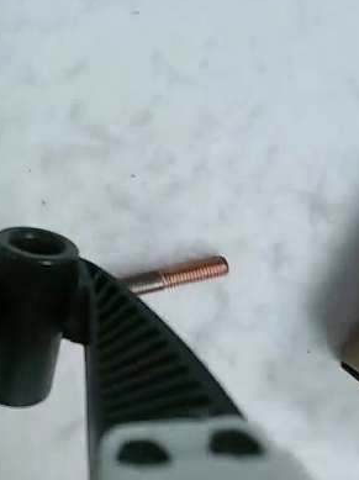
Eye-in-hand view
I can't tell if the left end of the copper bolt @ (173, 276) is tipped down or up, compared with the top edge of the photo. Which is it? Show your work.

Ends: left (121, 289); right (227, 262)
Result: Down.

